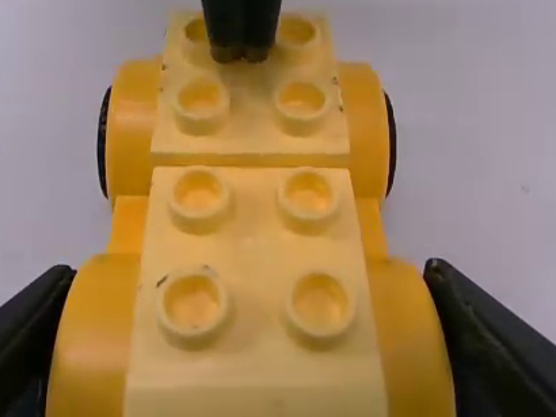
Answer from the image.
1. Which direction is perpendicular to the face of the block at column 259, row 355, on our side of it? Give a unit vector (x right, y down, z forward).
[0.09, -0.47, -0.88]
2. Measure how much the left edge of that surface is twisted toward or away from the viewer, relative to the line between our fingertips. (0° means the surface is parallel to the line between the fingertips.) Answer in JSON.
{"direction": "toward", "degrees": 3}
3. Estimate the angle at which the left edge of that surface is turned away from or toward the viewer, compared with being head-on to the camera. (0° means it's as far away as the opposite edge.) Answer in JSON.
{"direction": "toward", "degrees": 4}
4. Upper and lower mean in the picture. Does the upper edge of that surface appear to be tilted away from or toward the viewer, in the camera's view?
away
